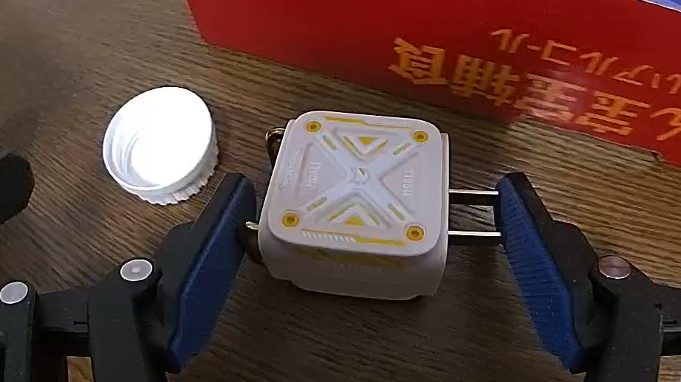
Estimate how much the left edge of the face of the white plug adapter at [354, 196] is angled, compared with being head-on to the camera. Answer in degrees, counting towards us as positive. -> -2
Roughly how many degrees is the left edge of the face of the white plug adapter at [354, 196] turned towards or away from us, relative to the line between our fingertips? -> 0 degrees
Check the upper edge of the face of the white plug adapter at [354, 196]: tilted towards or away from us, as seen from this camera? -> away from us
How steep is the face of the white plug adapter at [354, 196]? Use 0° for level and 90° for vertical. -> 3 degrees
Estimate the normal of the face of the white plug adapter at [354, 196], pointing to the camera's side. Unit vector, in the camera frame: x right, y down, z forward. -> [-0.05, -0.48, -0.88]
